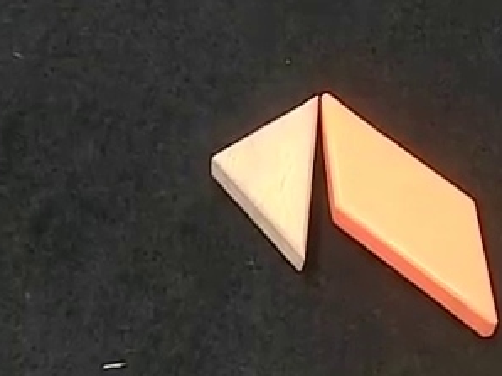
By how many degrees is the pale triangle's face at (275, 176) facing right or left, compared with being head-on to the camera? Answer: 0 degrees.
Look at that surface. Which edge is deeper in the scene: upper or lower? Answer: The upper edge.
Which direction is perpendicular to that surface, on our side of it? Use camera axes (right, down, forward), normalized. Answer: [-0.03, -0.53, -0.85]
